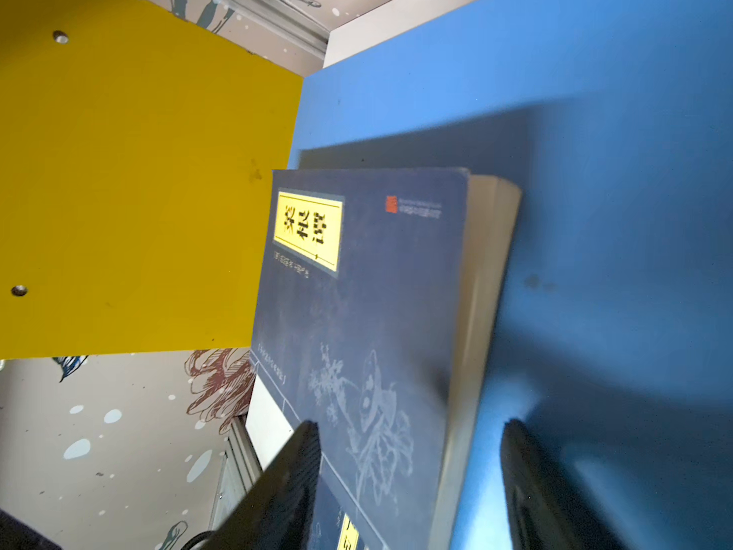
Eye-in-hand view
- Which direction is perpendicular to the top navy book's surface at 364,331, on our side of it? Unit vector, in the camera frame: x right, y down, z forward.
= [-0.84, -0.03, -0.55]
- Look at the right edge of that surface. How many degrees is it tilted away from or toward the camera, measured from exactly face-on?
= 57° toward the camera
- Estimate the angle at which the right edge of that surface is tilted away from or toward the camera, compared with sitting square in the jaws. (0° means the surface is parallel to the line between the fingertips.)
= 50° toward the camera
